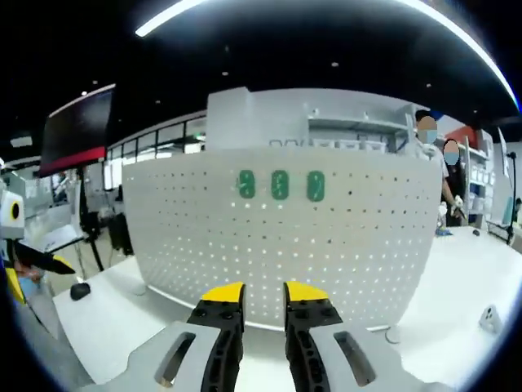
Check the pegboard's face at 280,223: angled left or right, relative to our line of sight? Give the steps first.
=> Normal (right, down, forward): x=-0.26, y=0.14, z=-0.96
Result: left
